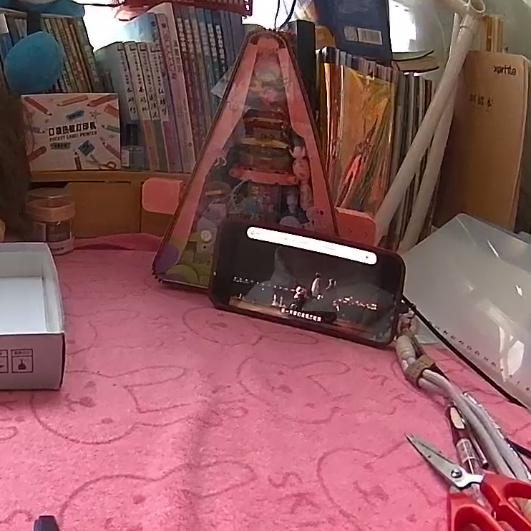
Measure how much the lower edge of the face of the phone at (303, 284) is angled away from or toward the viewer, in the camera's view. 6° toward
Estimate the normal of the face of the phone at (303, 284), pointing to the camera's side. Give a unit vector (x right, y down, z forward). (-0.09, -0.14, -0.99)
